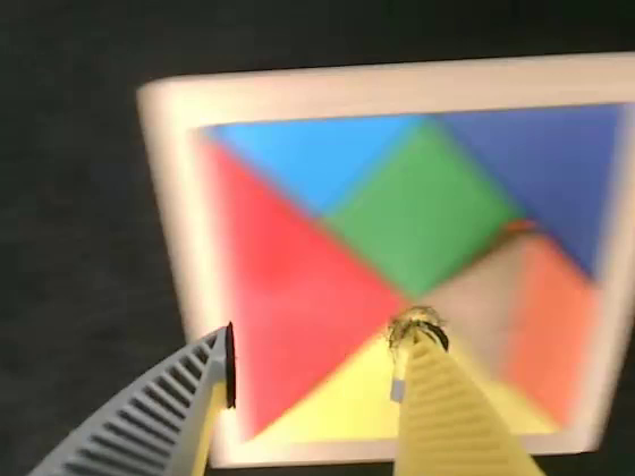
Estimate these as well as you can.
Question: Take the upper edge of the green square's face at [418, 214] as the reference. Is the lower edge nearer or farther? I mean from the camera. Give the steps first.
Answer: Normal (right, down, forward): [0.11, 0.40, -0.91]
Result: Farther.

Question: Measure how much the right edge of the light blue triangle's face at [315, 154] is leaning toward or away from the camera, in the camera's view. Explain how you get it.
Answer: Normal (right, down, forward): [0.10, 0.40, -0.91]
Result: 6 degrees away.

